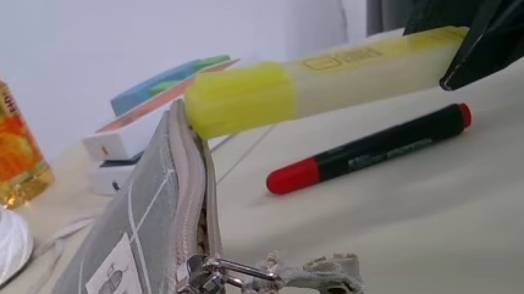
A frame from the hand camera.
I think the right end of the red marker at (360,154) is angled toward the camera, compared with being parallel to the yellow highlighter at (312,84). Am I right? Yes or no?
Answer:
yes
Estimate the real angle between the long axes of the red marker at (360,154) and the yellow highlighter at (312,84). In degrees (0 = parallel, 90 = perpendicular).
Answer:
24°
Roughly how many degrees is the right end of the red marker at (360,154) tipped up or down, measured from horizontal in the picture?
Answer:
up by 19°
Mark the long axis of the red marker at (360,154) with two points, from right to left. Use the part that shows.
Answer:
(471,115) and (267,187)
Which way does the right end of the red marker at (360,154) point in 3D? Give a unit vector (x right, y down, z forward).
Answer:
(0.94, -0.33, 0.04)
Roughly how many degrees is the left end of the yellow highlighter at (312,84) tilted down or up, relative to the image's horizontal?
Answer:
down by 13°
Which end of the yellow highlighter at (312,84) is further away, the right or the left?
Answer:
the right end
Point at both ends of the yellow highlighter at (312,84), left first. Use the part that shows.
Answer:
(186,112) and (465,50)
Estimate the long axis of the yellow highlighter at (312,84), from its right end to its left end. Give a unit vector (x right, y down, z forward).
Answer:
(-0.89, 0.18, -0.42)
